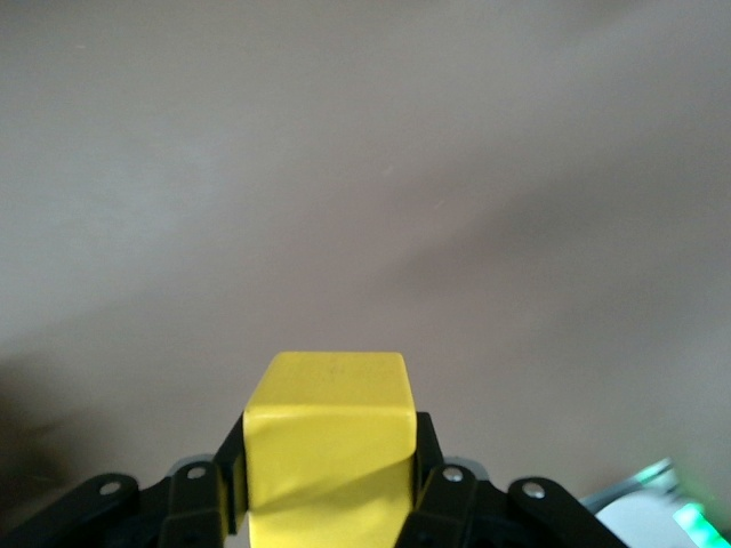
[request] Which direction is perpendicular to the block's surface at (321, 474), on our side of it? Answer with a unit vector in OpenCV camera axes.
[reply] [0.01, 0.12, -0.99]
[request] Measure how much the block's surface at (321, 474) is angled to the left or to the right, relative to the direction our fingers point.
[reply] 0 degrees
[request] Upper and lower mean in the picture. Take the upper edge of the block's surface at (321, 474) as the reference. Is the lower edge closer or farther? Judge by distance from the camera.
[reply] farther
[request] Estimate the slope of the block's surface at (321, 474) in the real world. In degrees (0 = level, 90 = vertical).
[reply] 8 degrees
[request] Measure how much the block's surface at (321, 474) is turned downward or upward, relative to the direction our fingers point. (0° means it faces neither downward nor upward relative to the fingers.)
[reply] 0 degrees
